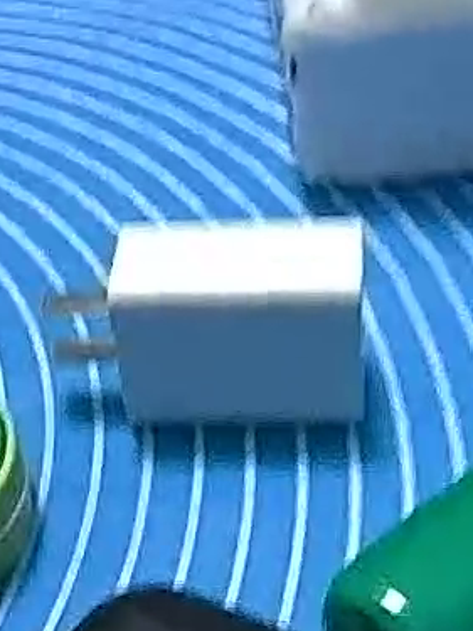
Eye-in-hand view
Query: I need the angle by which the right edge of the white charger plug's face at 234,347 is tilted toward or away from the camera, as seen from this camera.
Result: toward by 4°
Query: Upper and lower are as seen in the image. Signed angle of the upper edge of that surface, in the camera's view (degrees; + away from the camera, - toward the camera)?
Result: -37
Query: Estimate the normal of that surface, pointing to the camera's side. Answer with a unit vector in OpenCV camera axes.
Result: (-0.06, 0.58, -0.81)
